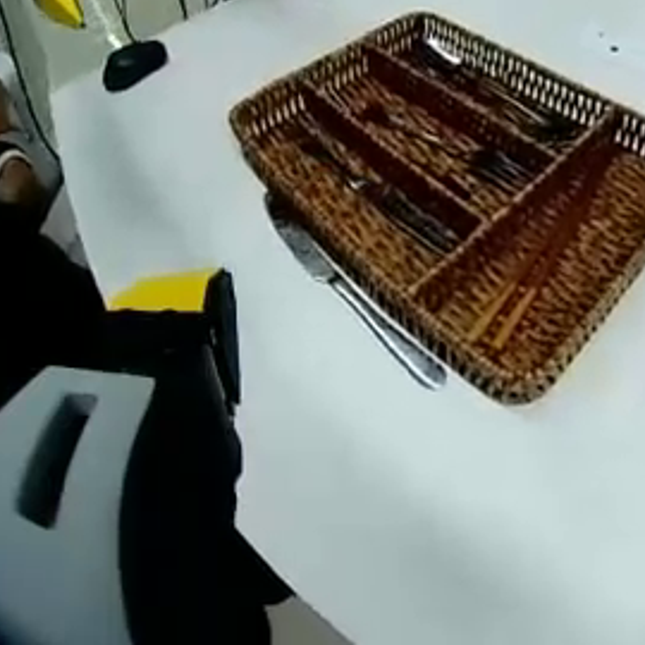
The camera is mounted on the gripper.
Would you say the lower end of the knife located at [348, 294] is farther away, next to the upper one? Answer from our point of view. No.
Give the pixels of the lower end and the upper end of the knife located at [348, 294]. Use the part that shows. [443, 383] and [263, 196]
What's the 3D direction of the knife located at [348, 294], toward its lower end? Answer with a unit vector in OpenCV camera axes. x=0.57, y=0.67, z=-0.48
